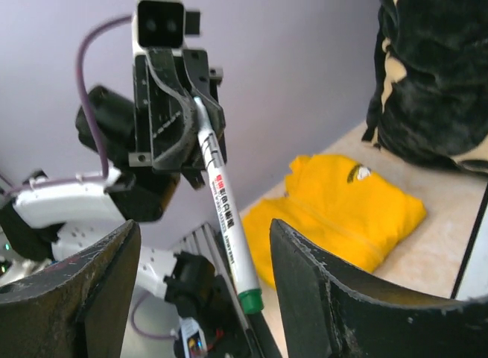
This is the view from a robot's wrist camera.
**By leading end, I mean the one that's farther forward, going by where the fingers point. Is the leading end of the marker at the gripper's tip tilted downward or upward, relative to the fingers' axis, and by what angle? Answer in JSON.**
{"direction": "up", "degrees": 6}

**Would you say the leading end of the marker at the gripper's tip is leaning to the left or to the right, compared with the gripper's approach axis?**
Left.

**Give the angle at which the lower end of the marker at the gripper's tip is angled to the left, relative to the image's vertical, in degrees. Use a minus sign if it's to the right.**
-15

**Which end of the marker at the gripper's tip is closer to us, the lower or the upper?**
Lower.

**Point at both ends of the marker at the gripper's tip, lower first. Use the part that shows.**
(255, 313) and (195, 97)

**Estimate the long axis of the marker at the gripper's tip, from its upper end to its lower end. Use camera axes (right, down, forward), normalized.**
[0.26, 0.80, -0.53]

